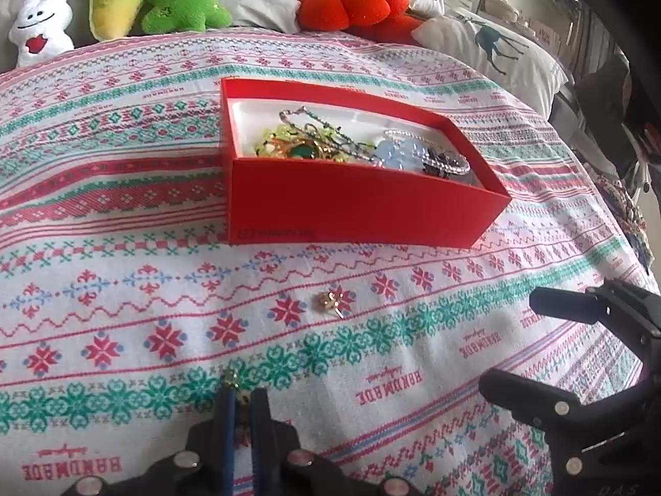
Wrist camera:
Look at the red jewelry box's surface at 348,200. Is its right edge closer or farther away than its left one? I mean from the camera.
Farther away.
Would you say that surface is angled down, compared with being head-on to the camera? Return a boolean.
True
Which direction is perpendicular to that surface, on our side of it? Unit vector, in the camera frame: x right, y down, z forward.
x=0.24, y=0.79, z=-0.57
